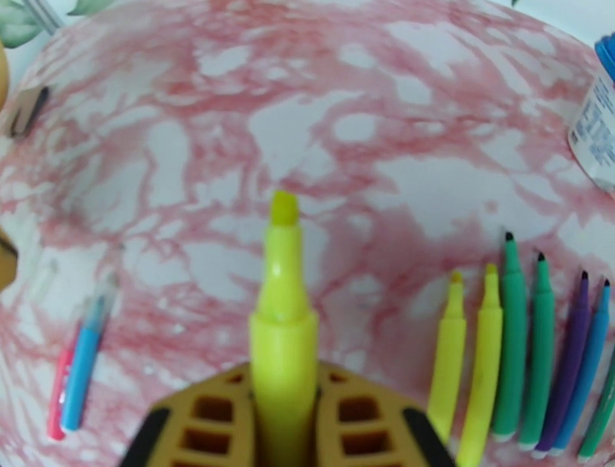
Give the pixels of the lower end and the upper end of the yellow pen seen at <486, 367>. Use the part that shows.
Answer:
<466, 466> and <490, 264>
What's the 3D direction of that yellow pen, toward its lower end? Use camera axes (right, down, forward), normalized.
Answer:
(-0.11, 0.94, -0.32)
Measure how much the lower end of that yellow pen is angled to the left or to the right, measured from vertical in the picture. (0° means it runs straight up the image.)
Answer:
7° to the left
